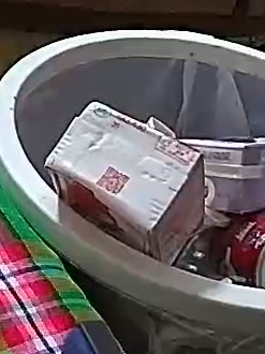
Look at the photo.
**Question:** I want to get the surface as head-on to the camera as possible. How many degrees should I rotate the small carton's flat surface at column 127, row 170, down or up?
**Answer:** turn it down by 28 deg

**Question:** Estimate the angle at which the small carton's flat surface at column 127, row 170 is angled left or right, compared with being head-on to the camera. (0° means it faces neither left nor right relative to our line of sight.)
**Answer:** left by 4 deg

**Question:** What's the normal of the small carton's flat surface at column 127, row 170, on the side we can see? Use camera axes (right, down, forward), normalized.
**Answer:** x=-0.05, y=-0.46, z=-0.89

